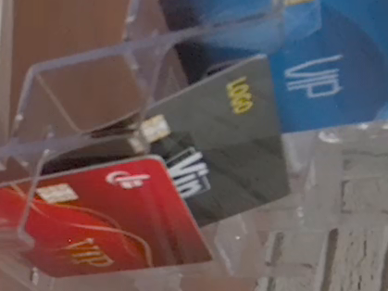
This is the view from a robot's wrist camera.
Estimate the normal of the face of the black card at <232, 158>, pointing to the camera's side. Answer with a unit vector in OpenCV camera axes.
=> (0.54, 0.66, -0.52)
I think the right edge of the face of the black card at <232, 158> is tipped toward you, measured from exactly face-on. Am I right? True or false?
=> False.
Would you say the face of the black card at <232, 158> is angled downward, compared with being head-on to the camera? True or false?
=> True.
